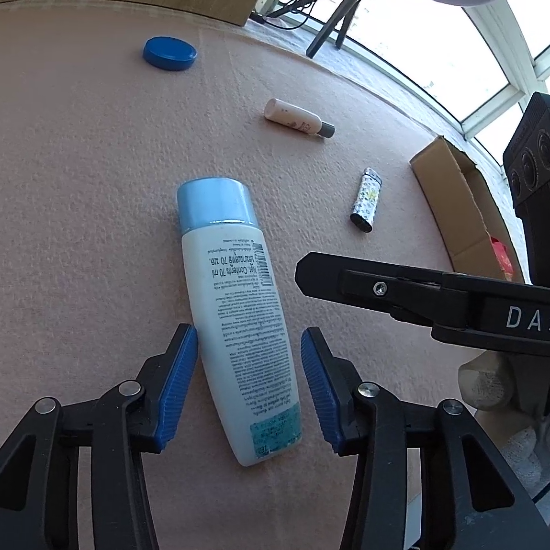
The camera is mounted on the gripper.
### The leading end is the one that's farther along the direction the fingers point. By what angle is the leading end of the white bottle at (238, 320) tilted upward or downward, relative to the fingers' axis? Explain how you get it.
Ends: upper (210, 176); lower (271, 460)
Axis, lower to upper (right, down, forward): x=-0.23, y=-0.95, z=0.20
Fingers: x=-0.09, y=-0.33, z=0.94
Result: 58 degrees upward

